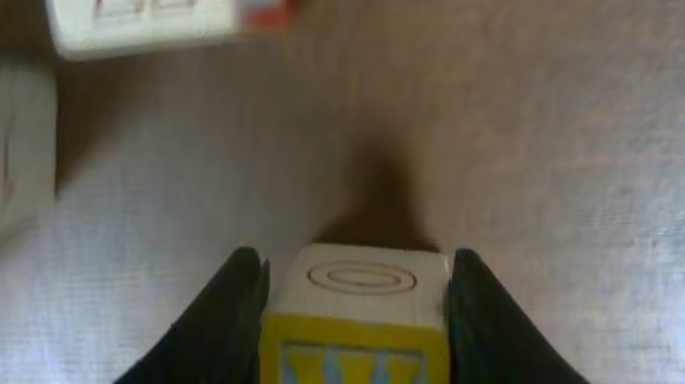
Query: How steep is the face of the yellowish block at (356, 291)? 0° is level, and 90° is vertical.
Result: 82°
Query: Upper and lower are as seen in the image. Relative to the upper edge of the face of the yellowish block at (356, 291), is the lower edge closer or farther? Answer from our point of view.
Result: closer
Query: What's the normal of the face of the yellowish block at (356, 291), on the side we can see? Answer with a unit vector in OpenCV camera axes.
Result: [0.02, -0.99, -0.16]
